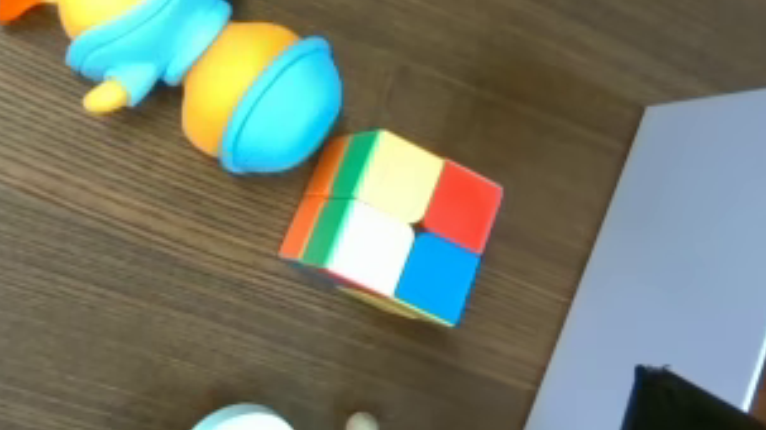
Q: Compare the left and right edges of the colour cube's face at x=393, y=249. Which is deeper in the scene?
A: the right edge
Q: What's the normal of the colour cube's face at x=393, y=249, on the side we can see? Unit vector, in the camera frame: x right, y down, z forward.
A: x=0.42, y=0.01, z=-0.91
